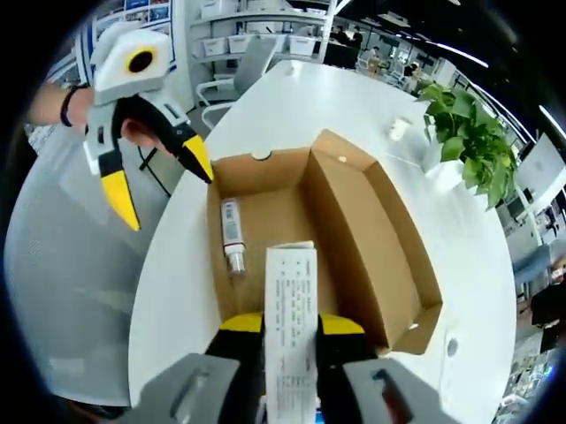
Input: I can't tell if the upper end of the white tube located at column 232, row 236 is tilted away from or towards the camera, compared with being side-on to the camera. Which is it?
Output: Away.
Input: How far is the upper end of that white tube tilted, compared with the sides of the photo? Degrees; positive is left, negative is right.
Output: 6
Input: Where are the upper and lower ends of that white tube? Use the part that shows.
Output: column 229, row 198 and column 237, row 274
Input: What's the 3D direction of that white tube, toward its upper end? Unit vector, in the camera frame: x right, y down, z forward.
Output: (-0.19, -0.87, 0.46)
